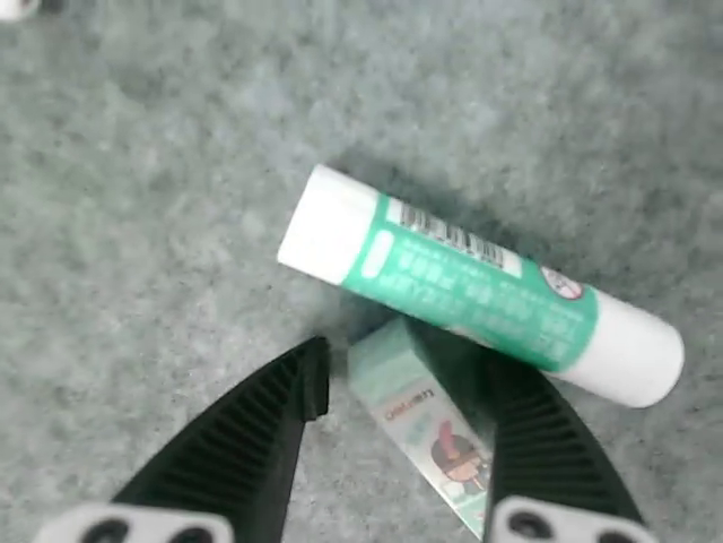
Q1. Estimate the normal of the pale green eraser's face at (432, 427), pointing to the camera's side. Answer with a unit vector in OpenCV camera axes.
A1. (-0.04, 0.31, -0.95)

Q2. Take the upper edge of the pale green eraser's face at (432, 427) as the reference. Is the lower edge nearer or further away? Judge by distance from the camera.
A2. Further away

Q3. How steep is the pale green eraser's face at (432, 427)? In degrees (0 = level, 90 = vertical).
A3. 3 deg

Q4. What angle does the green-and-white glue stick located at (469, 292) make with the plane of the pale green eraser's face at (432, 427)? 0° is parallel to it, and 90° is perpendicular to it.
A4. 3 deg

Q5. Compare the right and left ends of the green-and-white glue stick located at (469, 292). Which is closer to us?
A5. The left end

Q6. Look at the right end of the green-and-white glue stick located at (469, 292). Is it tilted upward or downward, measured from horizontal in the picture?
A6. Downward

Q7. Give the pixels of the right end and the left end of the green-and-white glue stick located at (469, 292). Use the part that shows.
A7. (675, 383) and (293, 213)

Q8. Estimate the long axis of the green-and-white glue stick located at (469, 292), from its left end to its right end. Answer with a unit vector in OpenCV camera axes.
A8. (0.91, 0.39, 0.15)

